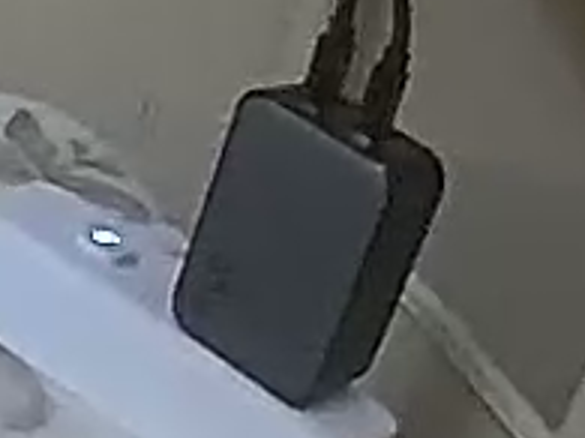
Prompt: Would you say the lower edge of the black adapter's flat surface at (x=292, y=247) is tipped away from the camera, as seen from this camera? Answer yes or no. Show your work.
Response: Normal (right, down, forward): x=-0.36, y=0.18, z=-0.92
Result: Yes.

